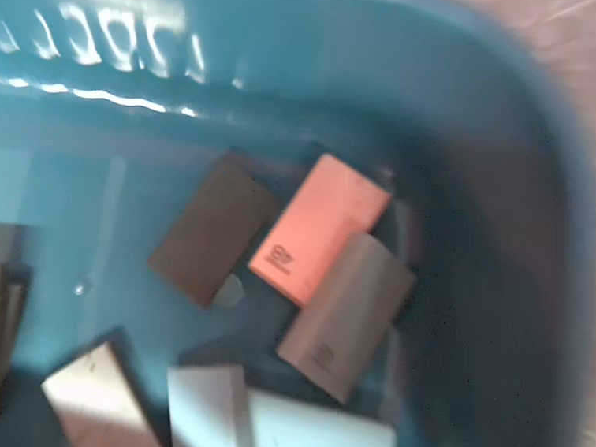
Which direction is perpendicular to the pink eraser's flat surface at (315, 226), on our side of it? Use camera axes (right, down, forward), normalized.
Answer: x=0.20, y=-0.21, z=-0.96
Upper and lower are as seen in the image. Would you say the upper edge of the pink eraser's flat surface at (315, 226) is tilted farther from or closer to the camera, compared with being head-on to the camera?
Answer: Farther
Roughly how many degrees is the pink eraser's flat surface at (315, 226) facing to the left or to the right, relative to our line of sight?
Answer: 13° right
